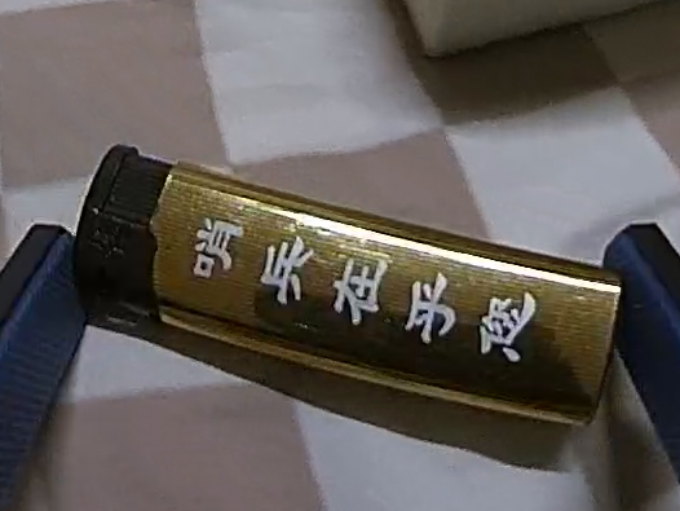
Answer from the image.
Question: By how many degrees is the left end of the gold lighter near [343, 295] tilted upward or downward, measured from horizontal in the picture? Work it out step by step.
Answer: Ends: left [80, 213]; right [610, 356]
Result: 15 degrees up

